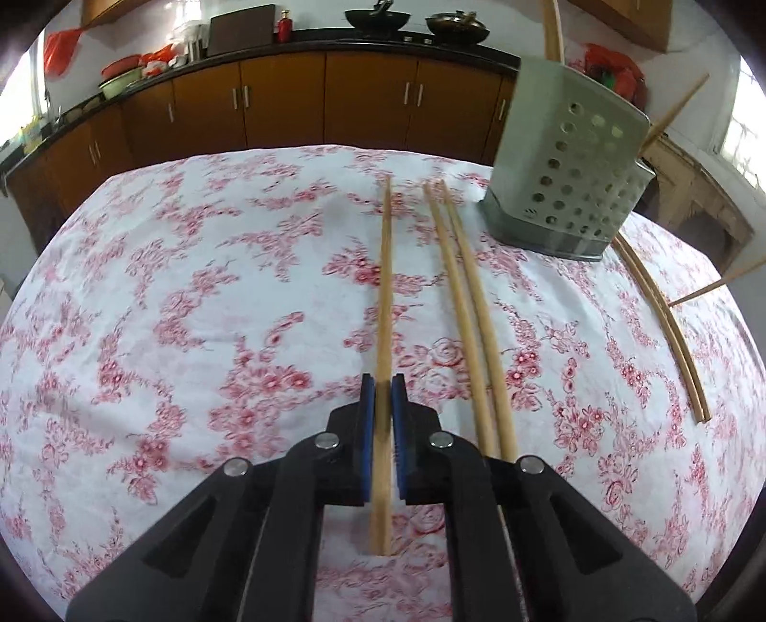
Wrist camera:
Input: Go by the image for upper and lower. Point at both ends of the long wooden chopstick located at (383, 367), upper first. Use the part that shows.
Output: (387, 176) and (379, 555)
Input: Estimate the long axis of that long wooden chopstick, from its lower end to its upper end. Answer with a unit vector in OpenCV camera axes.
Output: [0.02, -0.79, 0.62]
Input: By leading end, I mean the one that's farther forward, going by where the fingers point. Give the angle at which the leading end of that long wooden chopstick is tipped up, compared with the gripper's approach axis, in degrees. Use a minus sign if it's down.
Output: 37
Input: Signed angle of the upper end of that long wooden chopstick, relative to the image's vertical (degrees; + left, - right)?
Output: -1
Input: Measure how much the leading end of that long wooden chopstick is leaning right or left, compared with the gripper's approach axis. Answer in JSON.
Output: {"direction": "right", "degrees": 2}
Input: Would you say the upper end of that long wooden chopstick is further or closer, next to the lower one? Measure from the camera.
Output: further
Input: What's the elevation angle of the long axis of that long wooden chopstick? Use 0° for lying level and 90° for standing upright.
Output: 1 deg
